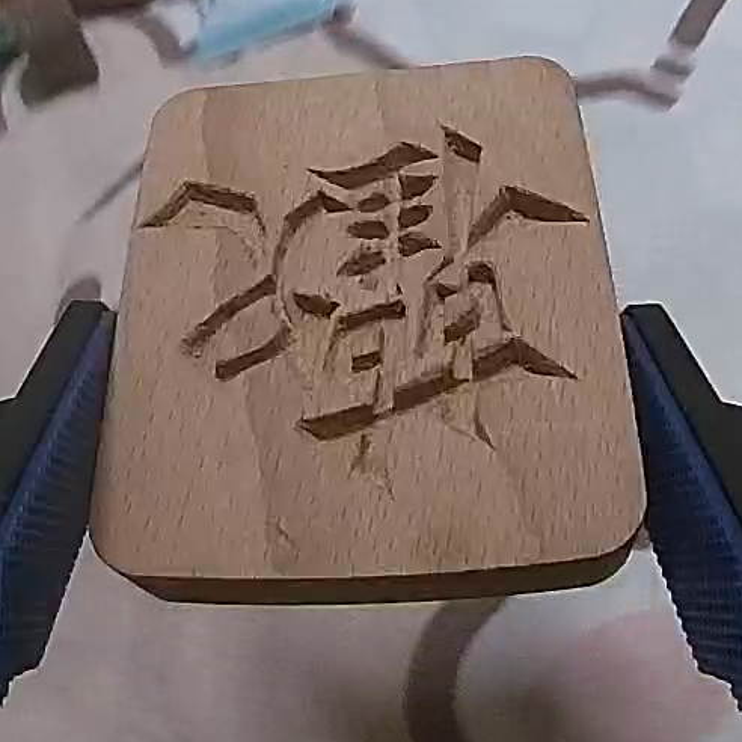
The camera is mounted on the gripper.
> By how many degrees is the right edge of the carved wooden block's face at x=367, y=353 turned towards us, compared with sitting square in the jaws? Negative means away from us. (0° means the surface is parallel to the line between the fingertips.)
8
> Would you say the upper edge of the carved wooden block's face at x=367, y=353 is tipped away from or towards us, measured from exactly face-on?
Away from us.
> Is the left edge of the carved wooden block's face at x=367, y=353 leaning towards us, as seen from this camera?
No.
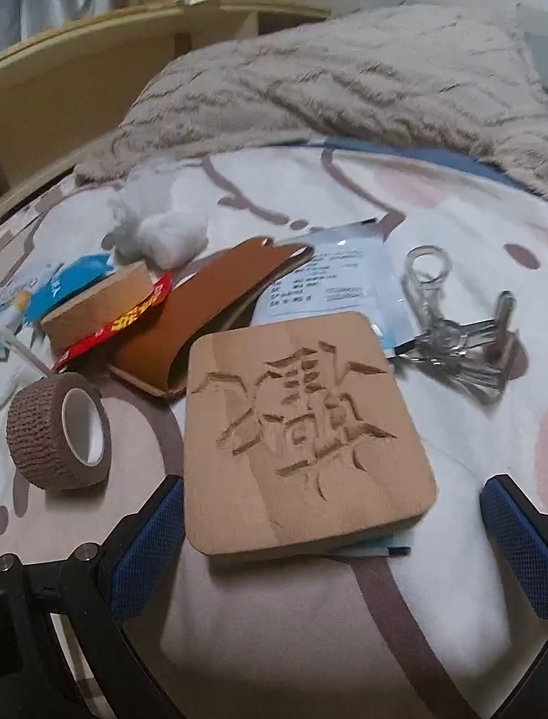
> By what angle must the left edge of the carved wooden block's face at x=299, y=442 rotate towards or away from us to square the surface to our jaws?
Turn it 2° towards us.
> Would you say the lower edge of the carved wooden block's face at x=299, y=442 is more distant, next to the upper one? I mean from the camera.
No.
